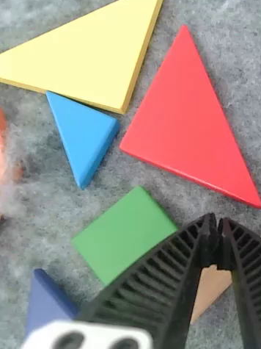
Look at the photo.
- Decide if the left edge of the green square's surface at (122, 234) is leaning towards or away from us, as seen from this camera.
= away from us
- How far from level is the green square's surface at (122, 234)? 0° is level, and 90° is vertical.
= 1 degree
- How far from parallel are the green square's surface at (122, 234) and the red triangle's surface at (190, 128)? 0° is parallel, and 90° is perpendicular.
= 1 degree
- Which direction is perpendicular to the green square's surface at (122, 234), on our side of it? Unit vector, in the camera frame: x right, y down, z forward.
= (-0.24, -0.22, -0.95)
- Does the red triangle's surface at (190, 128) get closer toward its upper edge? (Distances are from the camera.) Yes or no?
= no
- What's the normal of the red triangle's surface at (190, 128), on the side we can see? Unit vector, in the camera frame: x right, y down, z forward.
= (-0.25, -0.22, -0.94)
